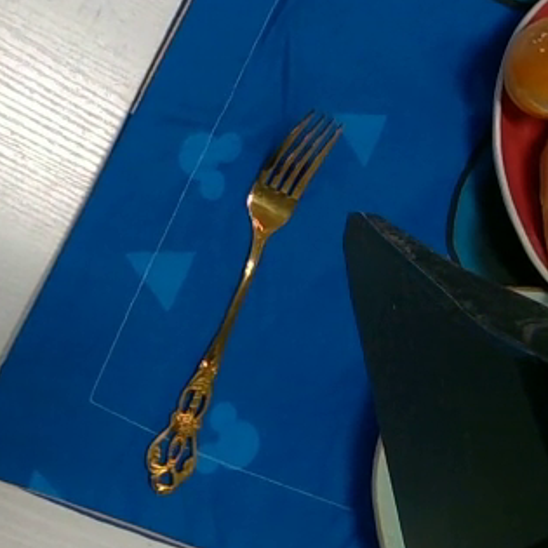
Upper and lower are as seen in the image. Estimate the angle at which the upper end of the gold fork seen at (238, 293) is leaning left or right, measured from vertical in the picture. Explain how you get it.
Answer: Ends: upper (310, 111); lower (158, 492)
Result: 22 deg right
